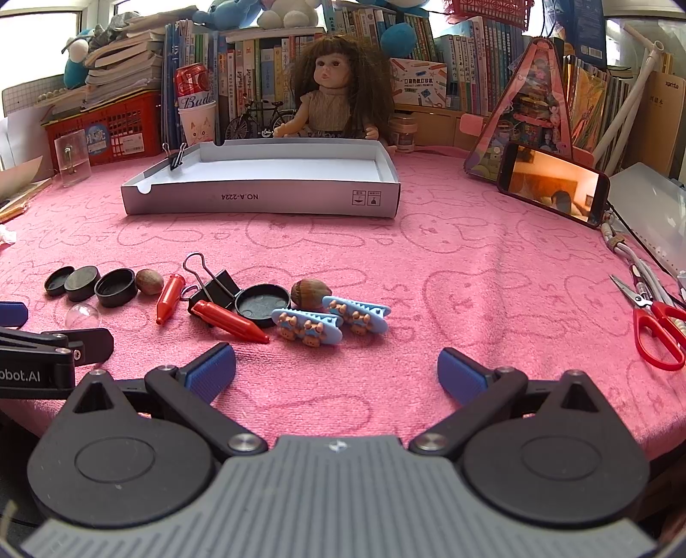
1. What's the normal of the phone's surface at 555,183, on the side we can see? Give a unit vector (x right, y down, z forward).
x=-0.57, y=0.14, z=-0.81
